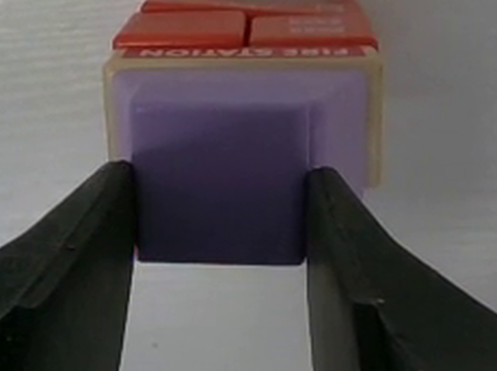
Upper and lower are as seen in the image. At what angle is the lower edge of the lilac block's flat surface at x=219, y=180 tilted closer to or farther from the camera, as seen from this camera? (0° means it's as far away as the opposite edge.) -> 22° farther
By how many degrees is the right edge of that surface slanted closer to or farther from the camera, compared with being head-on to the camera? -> 0°
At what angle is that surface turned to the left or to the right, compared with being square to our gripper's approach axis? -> 3° right
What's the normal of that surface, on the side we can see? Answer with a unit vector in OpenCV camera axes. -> x=0.03, y=0.39, z=-0.92
